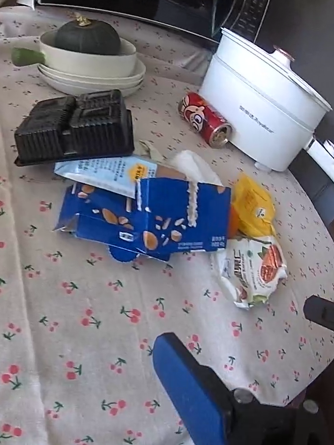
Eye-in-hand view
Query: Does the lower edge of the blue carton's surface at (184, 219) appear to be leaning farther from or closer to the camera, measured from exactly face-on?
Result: farther from the camera
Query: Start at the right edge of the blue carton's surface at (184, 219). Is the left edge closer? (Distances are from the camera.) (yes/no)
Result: yes
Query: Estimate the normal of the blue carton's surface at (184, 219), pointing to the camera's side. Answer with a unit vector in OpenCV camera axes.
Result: [0.55, 0.15, -0.82]
